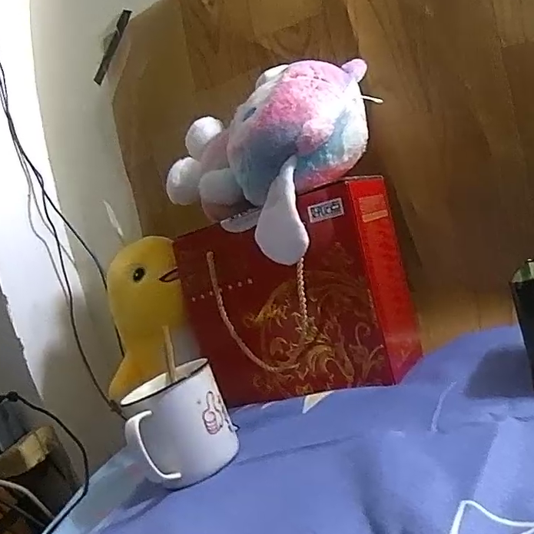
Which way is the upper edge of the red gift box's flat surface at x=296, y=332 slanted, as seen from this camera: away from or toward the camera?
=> toward the camera
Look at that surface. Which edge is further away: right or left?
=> the left edge
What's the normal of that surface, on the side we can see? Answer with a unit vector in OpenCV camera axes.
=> (-0.46, 0.16, -0.87)
